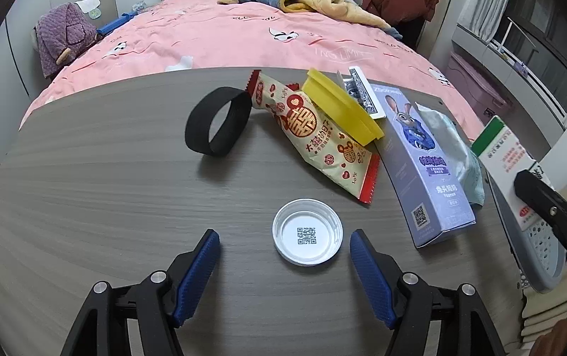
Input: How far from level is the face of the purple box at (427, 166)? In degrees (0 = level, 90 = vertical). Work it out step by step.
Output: Normal (right, down, forward): (0.08, -0.56, -0.83)
Up: (0.09, -0.57, -0.82)
Result: 1°
